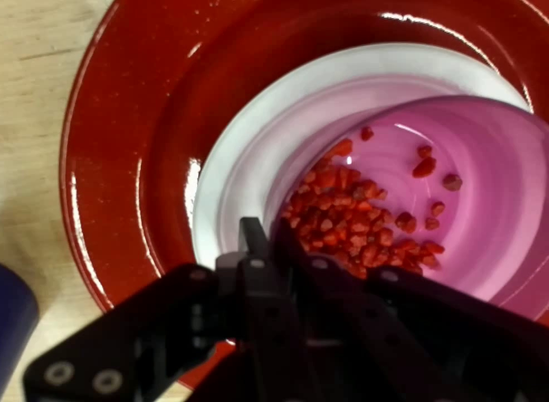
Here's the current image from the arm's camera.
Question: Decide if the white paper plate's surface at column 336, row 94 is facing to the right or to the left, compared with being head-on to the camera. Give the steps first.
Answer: Normal (right, down, forward): x=0.14, y=0.48, z=-0.87
Result: right

